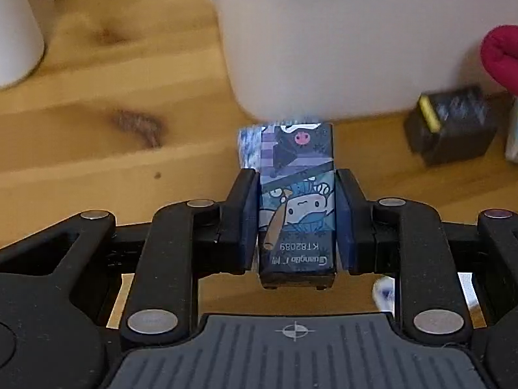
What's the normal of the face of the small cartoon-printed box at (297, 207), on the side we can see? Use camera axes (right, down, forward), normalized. x=-0.13, y=-0.32, z=-0.94
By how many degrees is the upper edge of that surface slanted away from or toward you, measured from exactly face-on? 17° away from me.
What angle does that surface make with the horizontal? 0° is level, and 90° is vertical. 10°.
